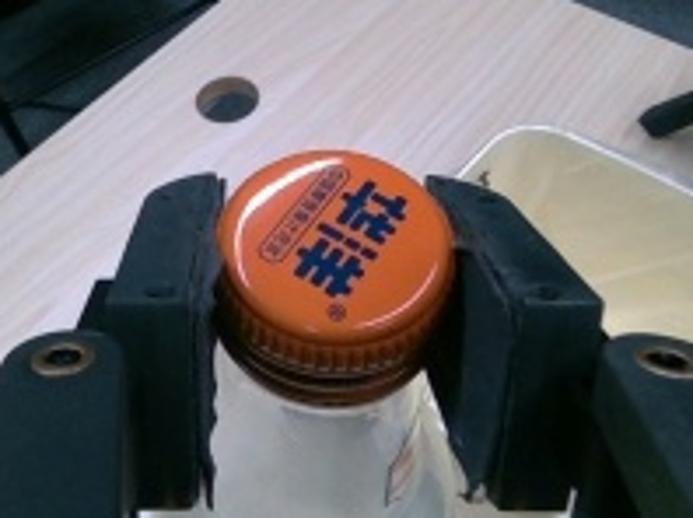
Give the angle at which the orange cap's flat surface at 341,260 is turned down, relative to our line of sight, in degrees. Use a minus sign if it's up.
-36
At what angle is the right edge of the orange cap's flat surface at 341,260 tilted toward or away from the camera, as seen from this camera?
Away from the camera by 5 degrees
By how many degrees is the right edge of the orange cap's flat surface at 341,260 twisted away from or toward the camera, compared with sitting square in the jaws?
Toward the camera by 1 degree
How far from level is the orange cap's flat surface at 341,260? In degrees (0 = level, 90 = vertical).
6 degrees
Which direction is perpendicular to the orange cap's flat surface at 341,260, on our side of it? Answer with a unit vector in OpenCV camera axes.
x=0.07, y=-0.59, z=-0.81
